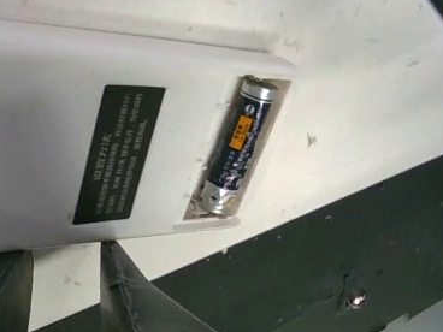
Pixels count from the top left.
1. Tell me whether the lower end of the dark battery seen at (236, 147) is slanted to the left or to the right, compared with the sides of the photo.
Left
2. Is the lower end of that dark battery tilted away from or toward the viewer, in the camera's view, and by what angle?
Away by 18°
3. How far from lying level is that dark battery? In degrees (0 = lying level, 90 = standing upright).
0°
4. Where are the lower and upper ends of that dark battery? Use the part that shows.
(210, 212) and (263, 79)
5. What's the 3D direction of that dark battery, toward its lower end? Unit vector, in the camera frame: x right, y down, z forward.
x=-0.33, y=0.88, z=0.35
